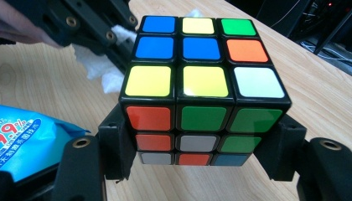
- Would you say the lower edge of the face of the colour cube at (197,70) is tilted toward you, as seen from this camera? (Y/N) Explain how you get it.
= Normal (right, down, forward): x=0.02, y=-0.58, z=-0.81
Result: Y
